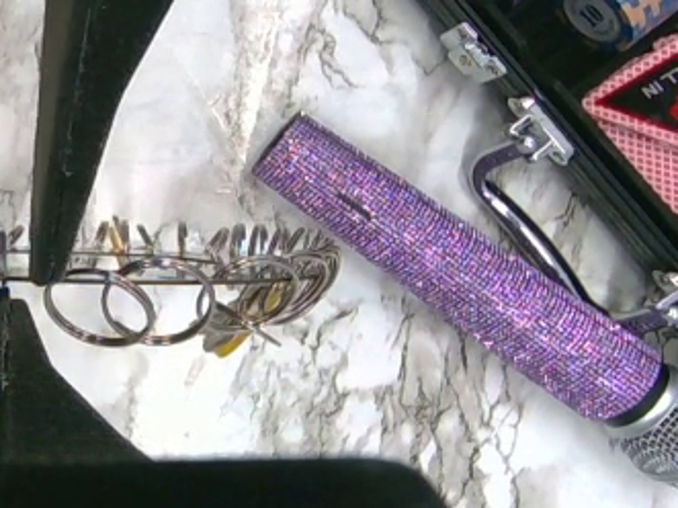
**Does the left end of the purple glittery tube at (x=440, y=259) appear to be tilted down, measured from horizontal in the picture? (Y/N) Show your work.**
Ends: left (x=276, y=137); right (x=639, y=407)
Result: N

